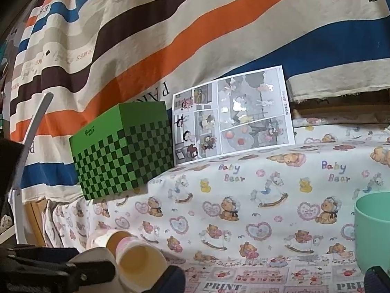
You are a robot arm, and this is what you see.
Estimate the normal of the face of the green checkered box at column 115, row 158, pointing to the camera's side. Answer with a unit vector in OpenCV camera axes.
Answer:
[-0.42, 0.17, -0.89]
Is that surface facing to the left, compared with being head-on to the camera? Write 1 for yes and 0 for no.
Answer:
1
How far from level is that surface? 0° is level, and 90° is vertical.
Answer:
86 degrees
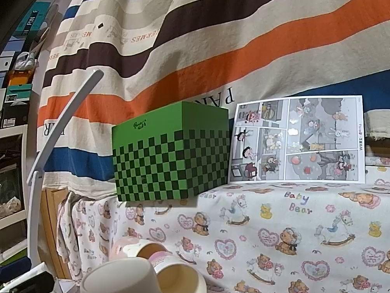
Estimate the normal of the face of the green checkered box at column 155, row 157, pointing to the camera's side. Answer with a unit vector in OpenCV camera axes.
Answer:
[-0.59, 0.04, -0.81]
